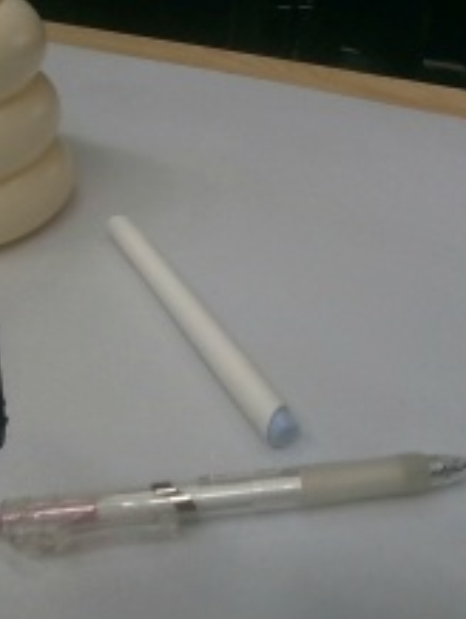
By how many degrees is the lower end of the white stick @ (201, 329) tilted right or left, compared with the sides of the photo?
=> 39° right.
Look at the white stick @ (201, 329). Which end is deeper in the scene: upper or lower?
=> Upper.
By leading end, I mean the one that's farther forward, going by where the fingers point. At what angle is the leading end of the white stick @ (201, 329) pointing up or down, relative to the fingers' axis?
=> 20° up.
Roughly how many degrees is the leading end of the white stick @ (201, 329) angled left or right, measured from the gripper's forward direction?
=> 32° left.
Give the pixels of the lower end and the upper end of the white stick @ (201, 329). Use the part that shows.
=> (292, 440) and (110, 219)
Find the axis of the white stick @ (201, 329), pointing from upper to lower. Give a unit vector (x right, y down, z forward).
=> x=0.50, y=0.55, z=-0.67
